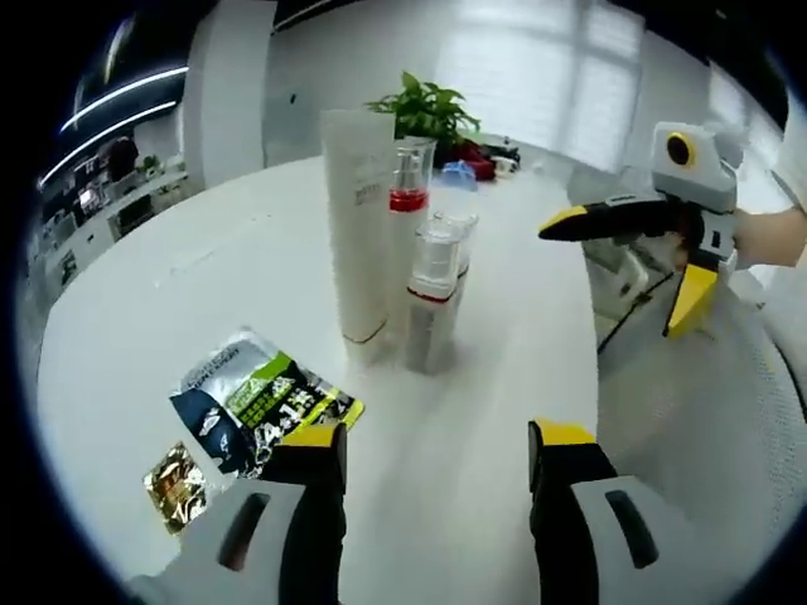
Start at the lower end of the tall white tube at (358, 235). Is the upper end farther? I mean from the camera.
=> No.
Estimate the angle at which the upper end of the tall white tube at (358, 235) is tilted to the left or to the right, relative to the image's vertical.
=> 1 degree to the left.
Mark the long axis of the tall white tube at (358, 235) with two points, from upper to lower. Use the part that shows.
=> (362, 108) and (365, 362)
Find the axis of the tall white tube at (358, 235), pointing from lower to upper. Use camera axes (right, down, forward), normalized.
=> x=0.05, y=-0.78, z=-0.62
